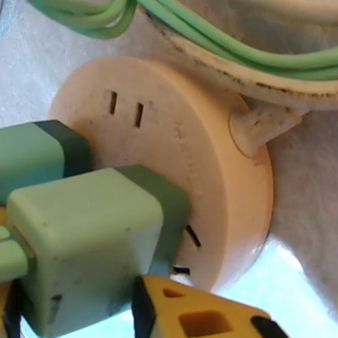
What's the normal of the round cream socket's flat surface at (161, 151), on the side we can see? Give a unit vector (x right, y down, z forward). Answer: x=-0.66, y=0.19, z=-0.72
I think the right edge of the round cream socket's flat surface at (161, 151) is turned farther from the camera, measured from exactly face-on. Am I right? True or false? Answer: False
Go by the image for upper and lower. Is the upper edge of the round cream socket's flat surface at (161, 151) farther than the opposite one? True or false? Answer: False
